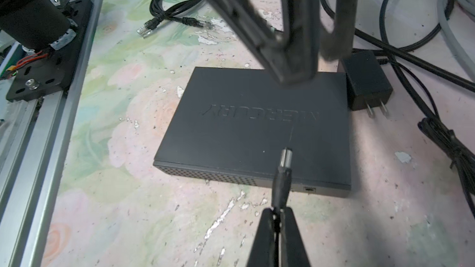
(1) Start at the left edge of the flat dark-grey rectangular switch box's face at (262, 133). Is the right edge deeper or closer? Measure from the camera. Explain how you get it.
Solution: Normal (right, down, forward): (-0.26, -0.45, -0.85)
Result: Closer.
